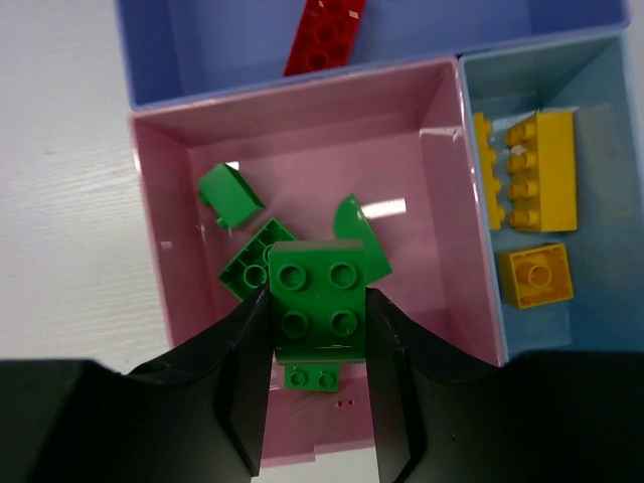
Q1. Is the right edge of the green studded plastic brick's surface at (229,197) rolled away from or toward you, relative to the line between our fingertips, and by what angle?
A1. 0 deg

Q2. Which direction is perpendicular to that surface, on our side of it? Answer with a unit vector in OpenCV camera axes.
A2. (-0.01, 0.06, -1.00)

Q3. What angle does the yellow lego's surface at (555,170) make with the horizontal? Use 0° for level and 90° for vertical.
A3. 4 deg

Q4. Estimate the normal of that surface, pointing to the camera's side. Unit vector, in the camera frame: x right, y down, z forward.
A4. (0.00, 0.10, -1.00)

